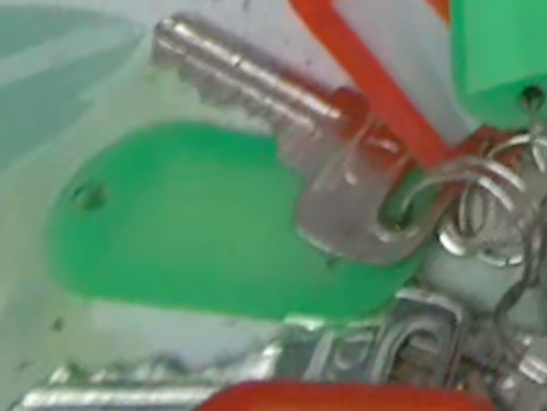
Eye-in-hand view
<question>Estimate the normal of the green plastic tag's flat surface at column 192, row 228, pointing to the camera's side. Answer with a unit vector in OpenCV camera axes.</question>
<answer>x=-0.18, y=-0.18, z=-0.97</answer>
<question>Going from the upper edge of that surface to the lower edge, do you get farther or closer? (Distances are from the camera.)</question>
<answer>Closer</answer>
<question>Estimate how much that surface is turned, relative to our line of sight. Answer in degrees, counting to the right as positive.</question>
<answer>-13</answer>
